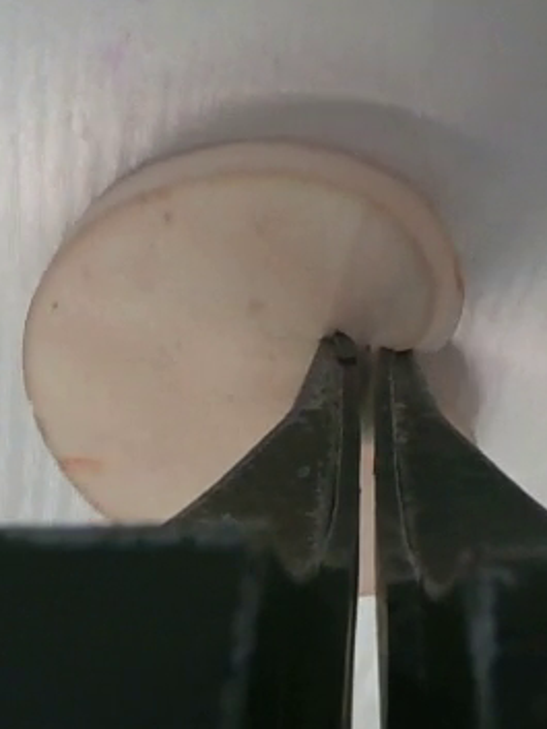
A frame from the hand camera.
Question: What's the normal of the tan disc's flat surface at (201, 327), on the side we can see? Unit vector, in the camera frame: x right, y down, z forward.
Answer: (-0.20, 0.54, -0.82)

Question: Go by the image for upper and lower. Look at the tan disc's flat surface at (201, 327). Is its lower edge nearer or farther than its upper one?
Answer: farther

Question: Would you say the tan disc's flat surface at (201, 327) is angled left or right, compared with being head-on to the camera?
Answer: left

